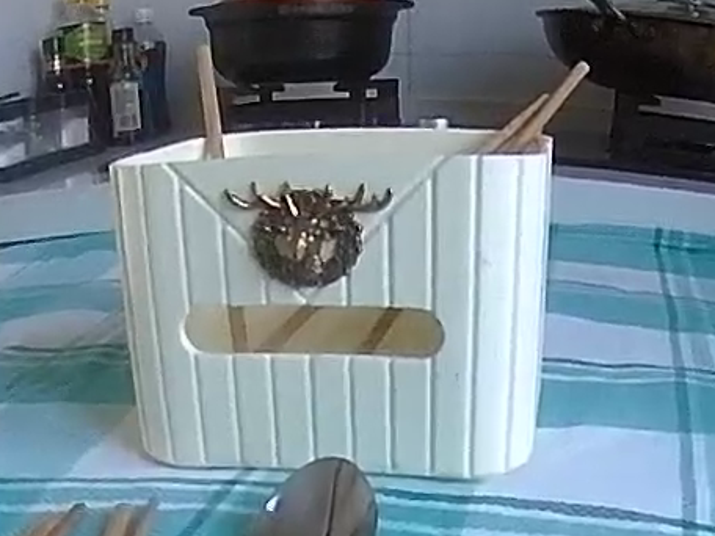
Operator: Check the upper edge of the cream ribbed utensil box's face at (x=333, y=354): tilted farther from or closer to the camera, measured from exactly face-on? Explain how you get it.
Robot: Normal (right, down, forward): [-0.20, 0.22, -0.95]
Result: Closer to the camera.
